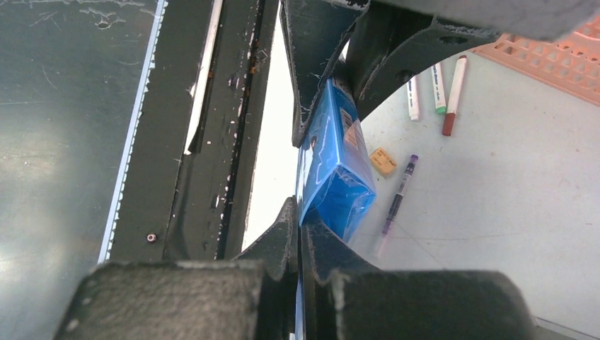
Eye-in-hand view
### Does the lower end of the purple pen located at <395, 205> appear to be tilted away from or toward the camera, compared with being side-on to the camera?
toward

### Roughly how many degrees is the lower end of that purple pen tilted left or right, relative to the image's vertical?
22° left

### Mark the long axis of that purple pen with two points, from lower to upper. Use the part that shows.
<375, 255> and <415, 155>

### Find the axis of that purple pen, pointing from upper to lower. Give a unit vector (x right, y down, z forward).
[-0.41, 0.90, -0.14]

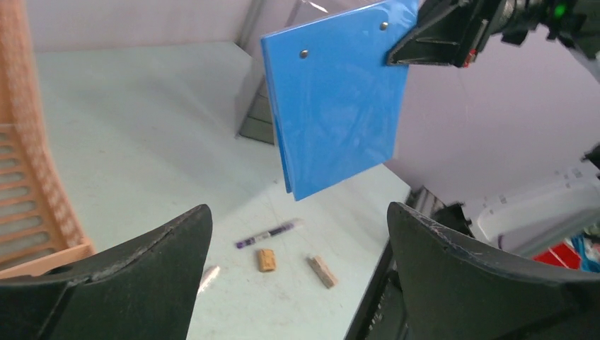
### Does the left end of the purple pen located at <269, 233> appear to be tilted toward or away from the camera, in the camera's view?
toward

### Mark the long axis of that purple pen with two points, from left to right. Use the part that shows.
<236, 247> and <301, 220>

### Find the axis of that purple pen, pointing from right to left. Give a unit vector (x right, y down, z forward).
[-0.65, 0.14, -0.74]

